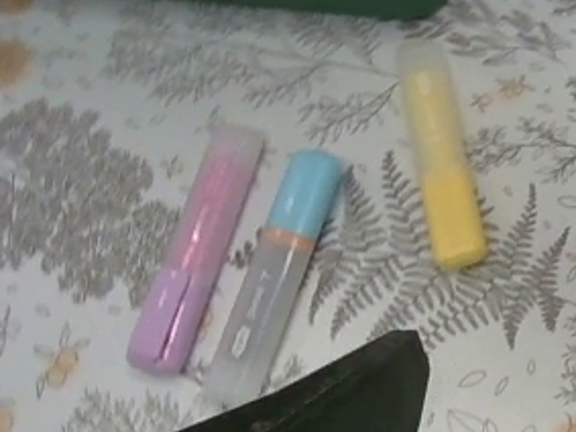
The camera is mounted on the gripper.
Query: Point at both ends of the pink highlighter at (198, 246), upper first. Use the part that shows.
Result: (247, 127) and (148, 371)
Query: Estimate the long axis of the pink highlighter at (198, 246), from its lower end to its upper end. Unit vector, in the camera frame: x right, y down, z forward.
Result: [0.31, -0.91, 0.29]
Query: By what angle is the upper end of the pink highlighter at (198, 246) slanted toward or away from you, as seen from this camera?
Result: Away from me by 13 deg
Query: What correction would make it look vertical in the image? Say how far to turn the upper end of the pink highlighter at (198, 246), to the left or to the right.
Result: Turn it to the left by 22 deg
